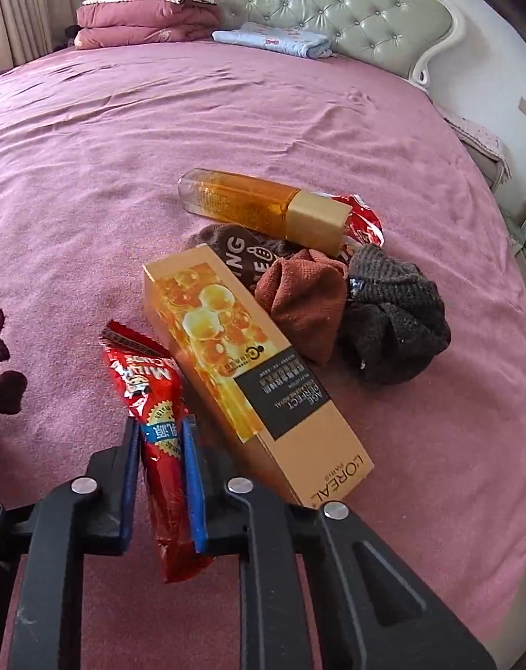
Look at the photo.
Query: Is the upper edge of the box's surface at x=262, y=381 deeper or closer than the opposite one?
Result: Deeper.
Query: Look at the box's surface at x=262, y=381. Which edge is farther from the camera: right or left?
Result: The right edge.
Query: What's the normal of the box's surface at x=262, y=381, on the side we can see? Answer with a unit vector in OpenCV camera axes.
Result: x=0.23, y=-0.49, z=-0.84
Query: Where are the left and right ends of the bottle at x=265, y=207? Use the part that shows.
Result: x=177, y=186 and x=351, y=236
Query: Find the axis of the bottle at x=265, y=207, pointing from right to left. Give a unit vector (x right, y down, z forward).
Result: x=-0.86, y=-0.42, z=0.27
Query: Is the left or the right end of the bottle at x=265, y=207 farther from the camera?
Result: The left end.
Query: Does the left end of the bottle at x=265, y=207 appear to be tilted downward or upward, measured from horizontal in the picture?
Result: Upward.
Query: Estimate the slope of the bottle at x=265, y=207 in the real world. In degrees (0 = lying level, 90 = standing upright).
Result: 11°.
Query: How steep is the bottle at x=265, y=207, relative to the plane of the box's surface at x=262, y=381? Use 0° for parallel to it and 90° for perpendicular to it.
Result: 13°.
